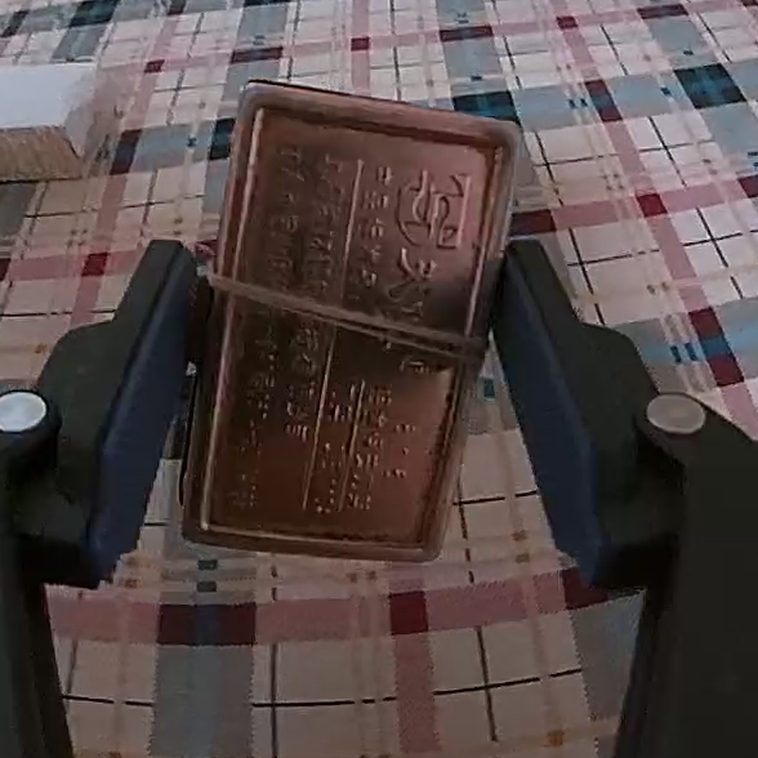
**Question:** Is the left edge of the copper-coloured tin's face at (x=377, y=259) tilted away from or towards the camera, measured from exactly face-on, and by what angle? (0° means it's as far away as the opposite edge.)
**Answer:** 5° towards the camera

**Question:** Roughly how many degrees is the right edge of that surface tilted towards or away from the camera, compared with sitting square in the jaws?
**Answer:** 2° away from the camera

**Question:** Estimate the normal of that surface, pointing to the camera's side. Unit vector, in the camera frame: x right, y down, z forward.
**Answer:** (0.09, 0.27, -0.96)

